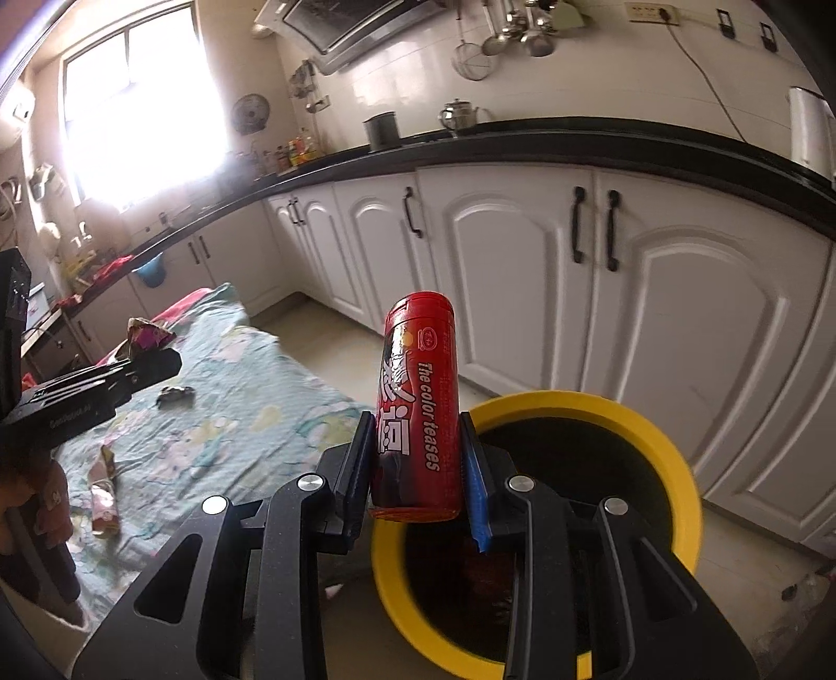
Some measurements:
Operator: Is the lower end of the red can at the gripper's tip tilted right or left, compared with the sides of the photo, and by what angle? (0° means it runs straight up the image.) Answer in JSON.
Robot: {"direction": "left", "degrees": 1}
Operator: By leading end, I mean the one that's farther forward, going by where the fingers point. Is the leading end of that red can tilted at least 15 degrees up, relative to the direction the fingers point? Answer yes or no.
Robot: yes
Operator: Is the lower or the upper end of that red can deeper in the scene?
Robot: the upper end
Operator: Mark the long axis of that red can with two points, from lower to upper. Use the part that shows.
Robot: 417,522 and 421,291
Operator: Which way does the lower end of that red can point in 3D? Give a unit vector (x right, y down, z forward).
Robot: x=-0.02, y=0.79, z=-0.61
